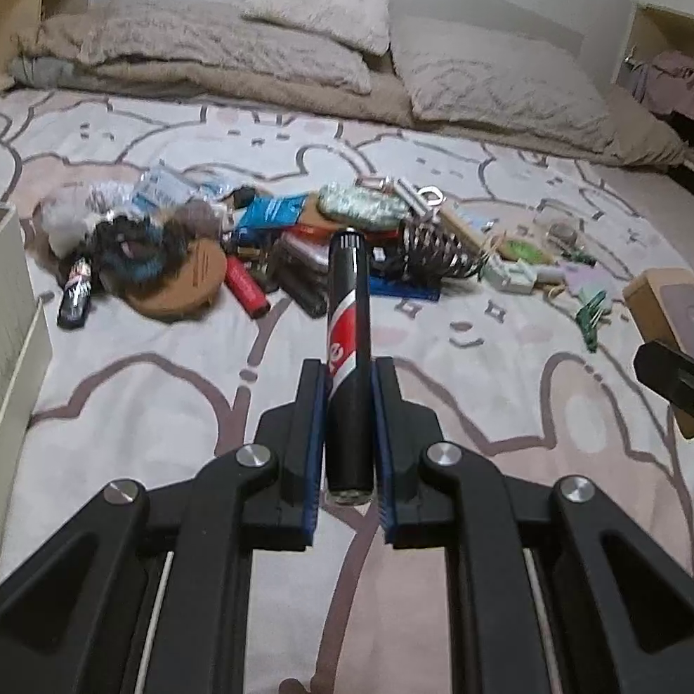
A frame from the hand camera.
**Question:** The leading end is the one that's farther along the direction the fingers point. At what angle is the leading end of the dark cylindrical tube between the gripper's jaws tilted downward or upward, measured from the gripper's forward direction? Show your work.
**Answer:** Ends: upper (347,230); lower (349,504)
Axis, lower to upper (right, down, forward): (-0.01, -0.91, 0.42)
Fingers: (-0.02, -0.44, 0.90)
Result: Upward by 39°

